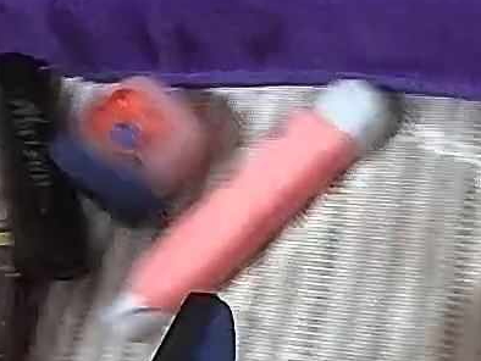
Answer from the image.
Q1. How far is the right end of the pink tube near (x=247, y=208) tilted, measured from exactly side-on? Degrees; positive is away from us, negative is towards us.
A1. -1

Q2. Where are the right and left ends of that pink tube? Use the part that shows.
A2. (x=384, y=92) and (x=111, y=325)

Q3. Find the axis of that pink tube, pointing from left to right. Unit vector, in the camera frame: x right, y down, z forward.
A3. (0.77, -0.64, 0.00)

